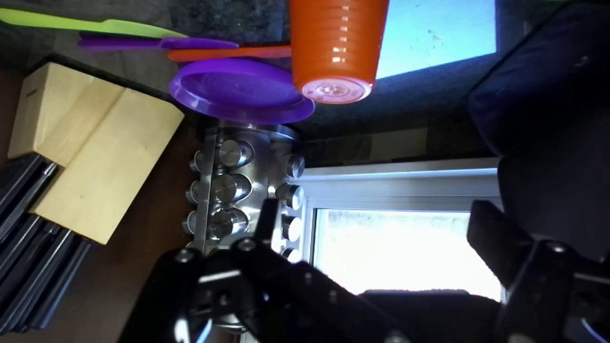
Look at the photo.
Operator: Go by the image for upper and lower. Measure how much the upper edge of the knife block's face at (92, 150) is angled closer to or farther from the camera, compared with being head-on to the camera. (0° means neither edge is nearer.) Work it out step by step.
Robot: Normal (right, down, forward): [0.76, -0.07, -0.65]
Result: 7 deg farther
